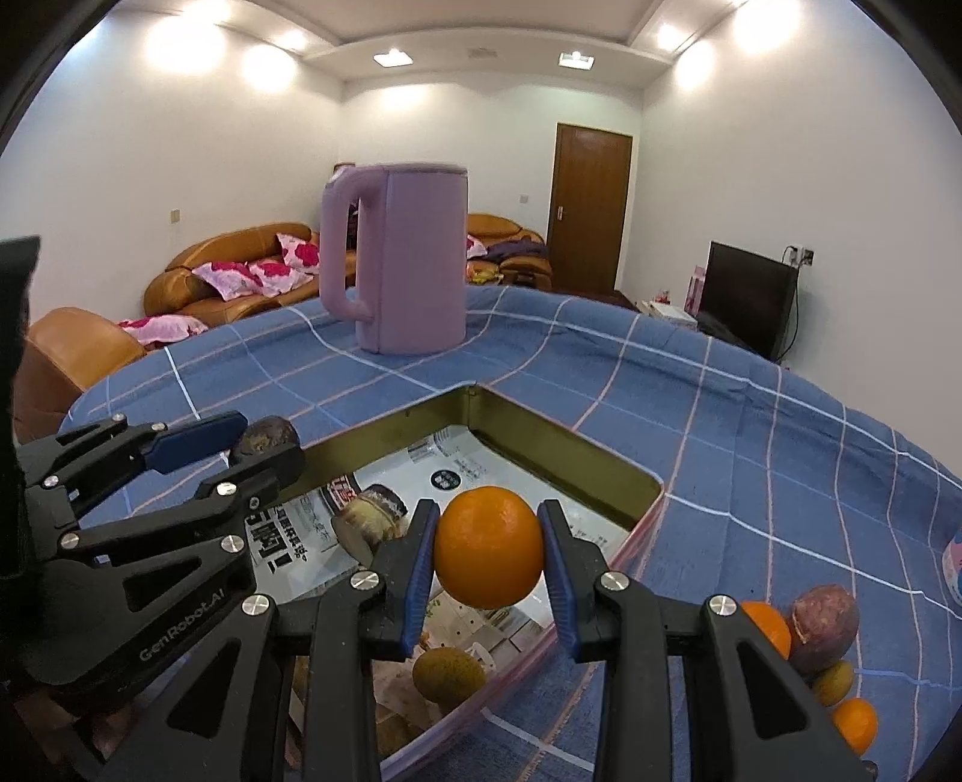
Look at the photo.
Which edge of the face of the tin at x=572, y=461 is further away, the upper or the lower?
Lower

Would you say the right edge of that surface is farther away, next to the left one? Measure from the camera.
No

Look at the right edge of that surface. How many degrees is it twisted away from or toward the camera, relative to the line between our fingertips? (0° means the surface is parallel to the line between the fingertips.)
Toward by 46°

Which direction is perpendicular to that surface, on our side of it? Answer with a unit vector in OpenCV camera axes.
(-0.72, 0.34, -0.60)

